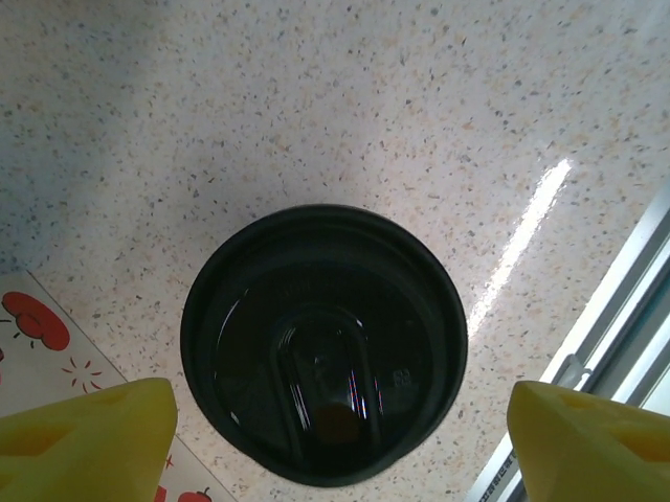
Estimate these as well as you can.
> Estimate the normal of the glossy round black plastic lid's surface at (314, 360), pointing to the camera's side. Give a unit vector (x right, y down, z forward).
x=-0.02, y=0.14, z=-0.99
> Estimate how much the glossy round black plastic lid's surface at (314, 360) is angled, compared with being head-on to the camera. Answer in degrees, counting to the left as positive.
4
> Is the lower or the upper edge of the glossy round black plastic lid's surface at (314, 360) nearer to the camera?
the upper edge
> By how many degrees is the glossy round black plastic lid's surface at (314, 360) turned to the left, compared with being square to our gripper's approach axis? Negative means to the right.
0
